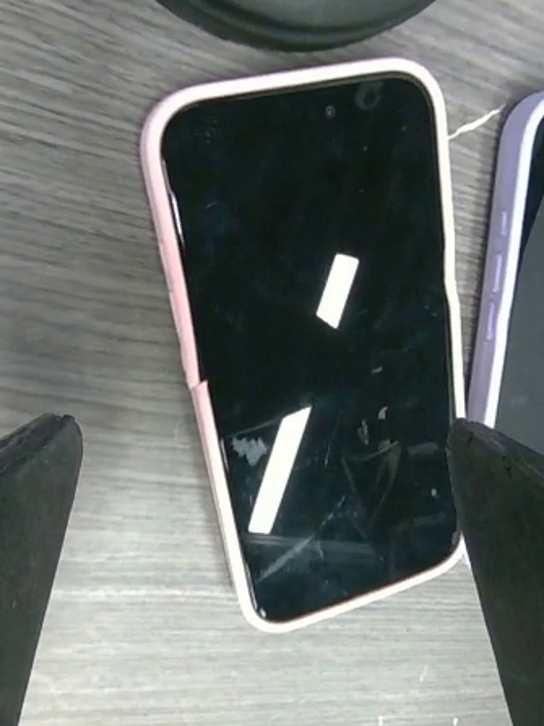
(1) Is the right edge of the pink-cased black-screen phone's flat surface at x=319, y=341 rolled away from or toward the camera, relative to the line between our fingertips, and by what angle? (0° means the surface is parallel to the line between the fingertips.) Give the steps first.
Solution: Normal (right, down, forward): x=0.29, y=0.29, z=-0.91
Line between the fingertips: x=1.00, y=0.00, z=0.00
Result: Away by 17 deg
